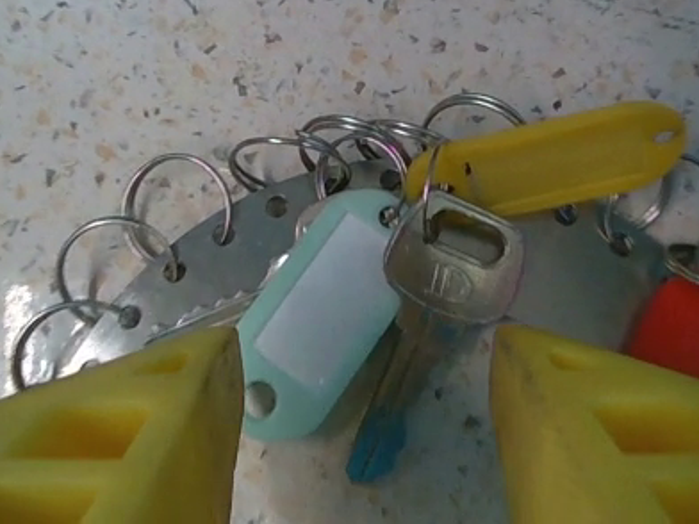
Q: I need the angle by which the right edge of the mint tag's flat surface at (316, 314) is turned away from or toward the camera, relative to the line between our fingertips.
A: toward by 5°
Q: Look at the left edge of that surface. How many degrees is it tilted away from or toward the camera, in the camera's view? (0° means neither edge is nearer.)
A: away by 9°
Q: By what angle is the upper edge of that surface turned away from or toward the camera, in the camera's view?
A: away by 3°
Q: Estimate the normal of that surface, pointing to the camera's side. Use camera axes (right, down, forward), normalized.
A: [-0.11, -0.12, -0.99]
